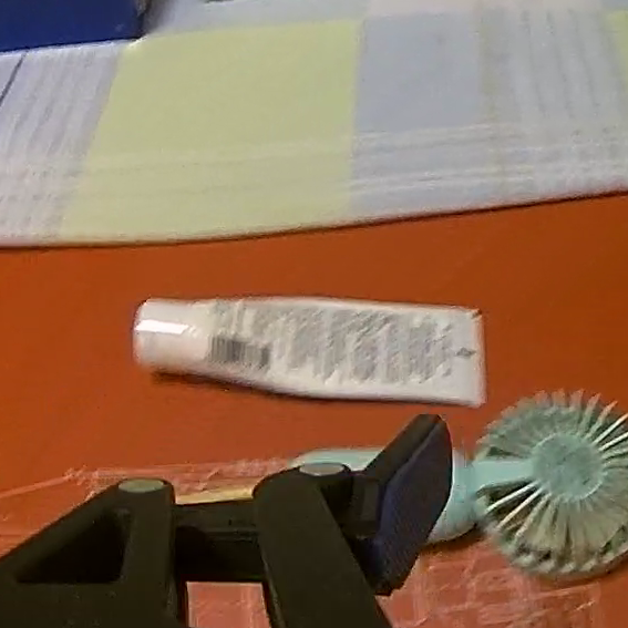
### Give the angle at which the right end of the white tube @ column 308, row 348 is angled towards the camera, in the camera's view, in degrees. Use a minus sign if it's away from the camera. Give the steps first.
Ends: right column 485, row 359; left column 133, row 332
Axis, left to right (right, down, forward): x=1.00, y=0.07, z=0.01
Result: 0

